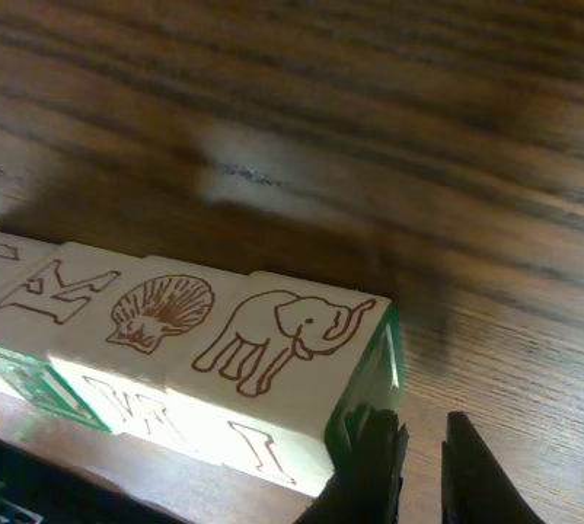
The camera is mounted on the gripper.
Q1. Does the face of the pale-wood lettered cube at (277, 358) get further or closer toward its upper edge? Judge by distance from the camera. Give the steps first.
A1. Normal (right, down, forward): x=-0.30, y=-0.66, z=-0.69
Result: further

